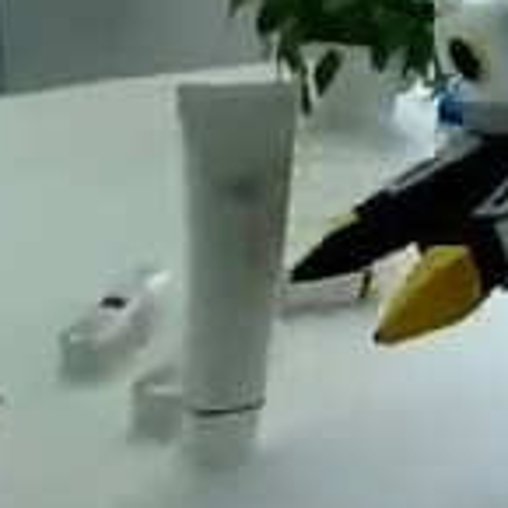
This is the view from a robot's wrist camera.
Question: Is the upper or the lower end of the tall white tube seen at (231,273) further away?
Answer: Lower.

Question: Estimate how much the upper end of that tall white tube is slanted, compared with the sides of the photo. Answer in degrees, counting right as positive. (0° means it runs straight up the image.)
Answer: 3

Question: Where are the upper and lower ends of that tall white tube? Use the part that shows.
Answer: (235,81) and (215,464)

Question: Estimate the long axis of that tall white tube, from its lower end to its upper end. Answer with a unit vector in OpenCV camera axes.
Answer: [0.05, -0.93, -0.36]

